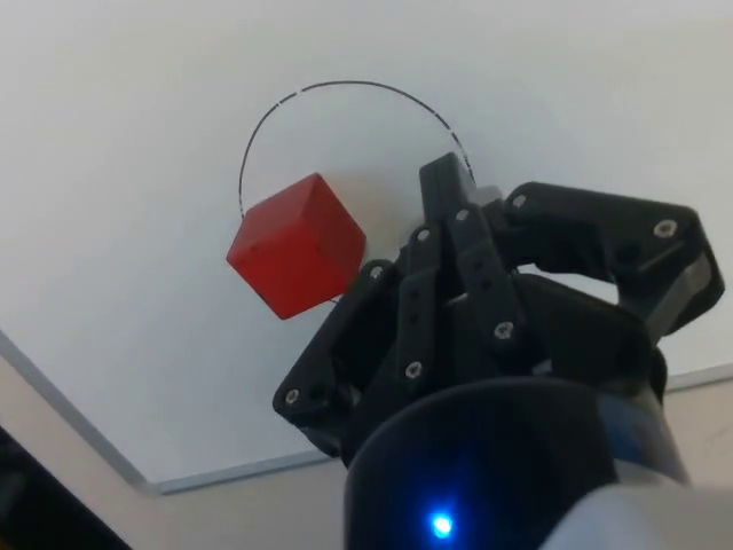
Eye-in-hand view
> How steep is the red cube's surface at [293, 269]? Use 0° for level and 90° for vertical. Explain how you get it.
Normal (right, down, forward): (-0.06, 0.63, -0.78)
Up: (-0.10, 0.62, -0.77)
Result: 2°
